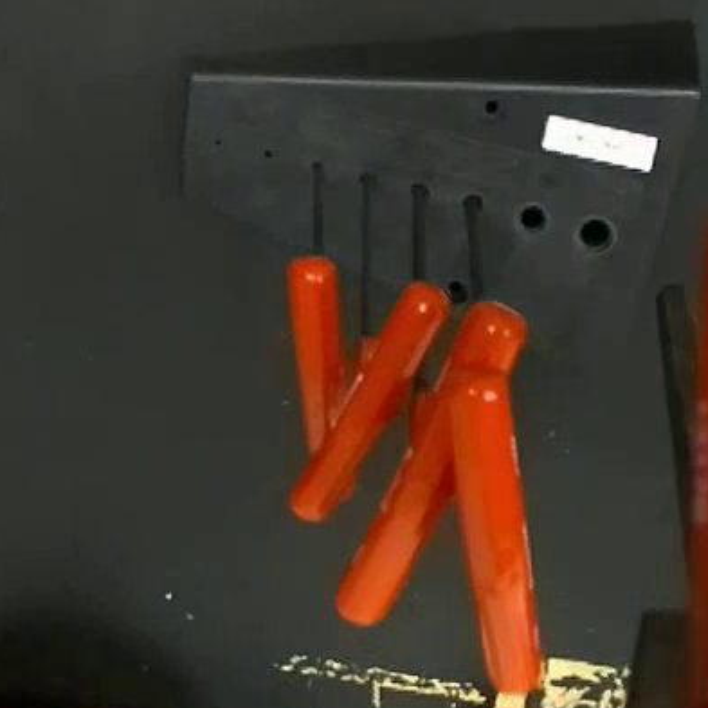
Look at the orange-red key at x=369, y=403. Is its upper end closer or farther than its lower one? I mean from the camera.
Closer

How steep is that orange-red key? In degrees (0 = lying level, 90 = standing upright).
2 degrees

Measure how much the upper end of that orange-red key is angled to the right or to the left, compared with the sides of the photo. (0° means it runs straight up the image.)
To the right by 29 degrees

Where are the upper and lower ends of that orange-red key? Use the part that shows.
x=433, y=286 and x=306, y=520

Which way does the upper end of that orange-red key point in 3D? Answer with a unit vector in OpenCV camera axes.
x=0.43, y=-0.81, z=-0.41

